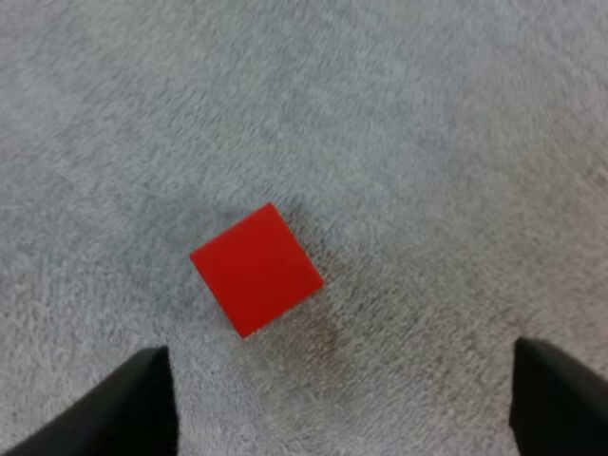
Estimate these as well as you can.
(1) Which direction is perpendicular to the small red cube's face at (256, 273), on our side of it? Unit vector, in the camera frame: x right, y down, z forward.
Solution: x=-0.01, y=-0.18, z=-0.98
